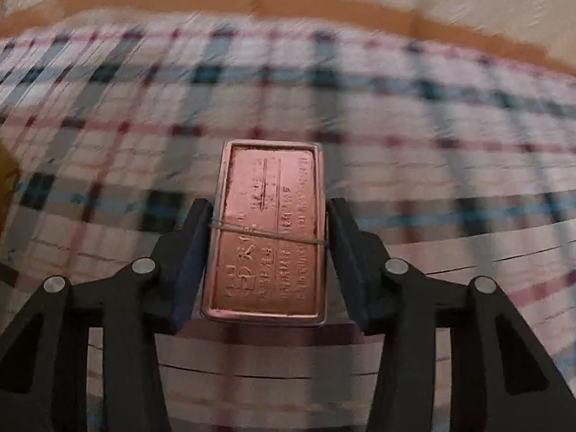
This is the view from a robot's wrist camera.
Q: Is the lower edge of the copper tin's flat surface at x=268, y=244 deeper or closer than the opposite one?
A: Closer
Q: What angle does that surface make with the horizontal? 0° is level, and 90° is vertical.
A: 3°
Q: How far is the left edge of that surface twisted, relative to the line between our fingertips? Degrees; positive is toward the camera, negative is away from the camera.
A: 1
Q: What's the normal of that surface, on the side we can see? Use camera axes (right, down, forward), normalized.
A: (0.08, -0.39, -0.92)
